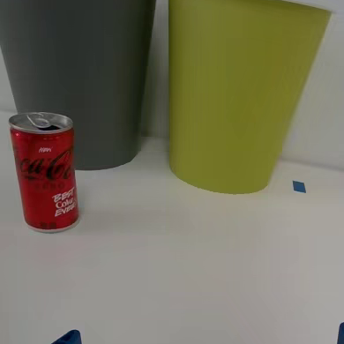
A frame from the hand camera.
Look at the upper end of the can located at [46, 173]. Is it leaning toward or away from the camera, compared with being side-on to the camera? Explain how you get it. Ends: upper [41, 112]; lower [50, 232]
Axis, lower to upper (right, down, forward): (0.13, -0.91, -0.39)
Result: Toward
